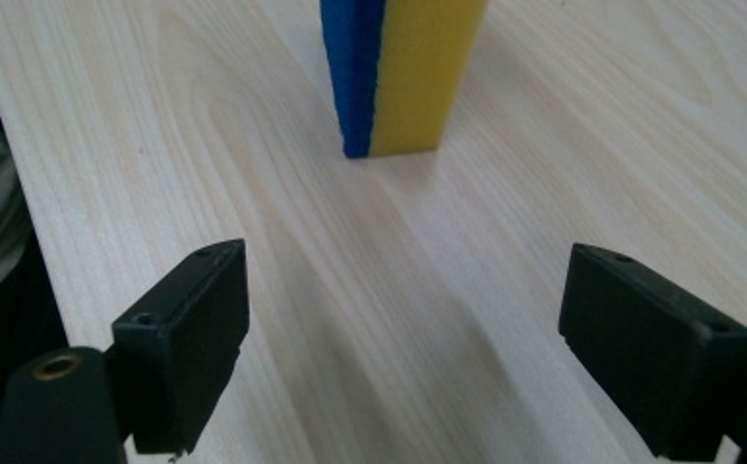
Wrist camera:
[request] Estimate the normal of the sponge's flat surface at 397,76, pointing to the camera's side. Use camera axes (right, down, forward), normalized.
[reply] [0.15, 0.91, -0.39]
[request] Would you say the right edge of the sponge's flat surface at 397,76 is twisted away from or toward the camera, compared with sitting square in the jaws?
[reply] away
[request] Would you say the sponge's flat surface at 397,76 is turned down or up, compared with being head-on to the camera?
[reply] down
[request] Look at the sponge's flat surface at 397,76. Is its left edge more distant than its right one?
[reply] no
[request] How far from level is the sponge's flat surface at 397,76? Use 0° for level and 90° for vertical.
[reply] 89 degrees
